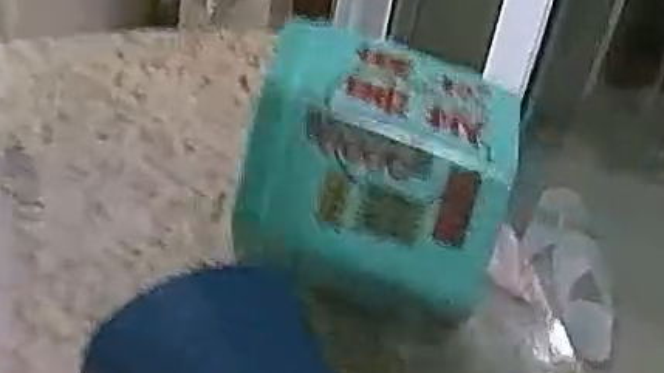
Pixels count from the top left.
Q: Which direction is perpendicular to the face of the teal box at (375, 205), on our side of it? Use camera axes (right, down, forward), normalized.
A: x=-0.08, y=0.18, z=-0.98
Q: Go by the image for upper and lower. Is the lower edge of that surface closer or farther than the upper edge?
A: farther
